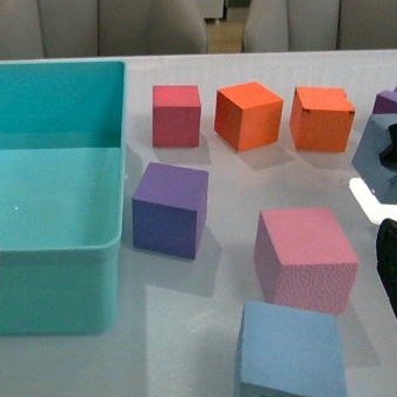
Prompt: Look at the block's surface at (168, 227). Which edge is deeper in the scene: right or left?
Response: left

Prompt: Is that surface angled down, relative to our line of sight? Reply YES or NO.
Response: YES

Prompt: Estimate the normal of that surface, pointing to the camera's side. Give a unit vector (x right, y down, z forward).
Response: (-0.17, 0.66, -0.74)

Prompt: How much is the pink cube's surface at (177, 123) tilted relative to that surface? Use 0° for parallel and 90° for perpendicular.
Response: 14°

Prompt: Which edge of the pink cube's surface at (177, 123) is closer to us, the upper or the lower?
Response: upper

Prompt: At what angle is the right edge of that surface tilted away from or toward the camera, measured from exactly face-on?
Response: 4° away

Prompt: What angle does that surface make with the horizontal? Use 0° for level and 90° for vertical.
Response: 88°

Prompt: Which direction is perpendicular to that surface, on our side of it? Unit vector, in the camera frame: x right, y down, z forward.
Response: (0.08, 0.65, -0.76)

